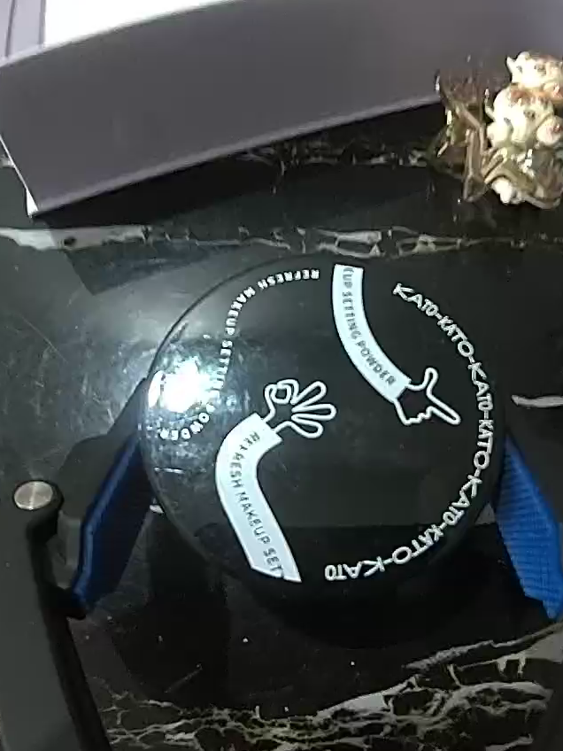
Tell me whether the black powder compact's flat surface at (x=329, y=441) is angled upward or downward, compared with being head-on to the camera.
Upward

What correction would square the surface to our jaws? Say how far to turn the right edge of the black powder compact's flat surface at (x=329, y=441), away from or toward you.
0°

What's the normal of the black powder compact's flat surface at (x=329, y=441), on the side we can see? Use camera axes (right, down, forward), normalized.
(-0.05, -0.35, -0.94)

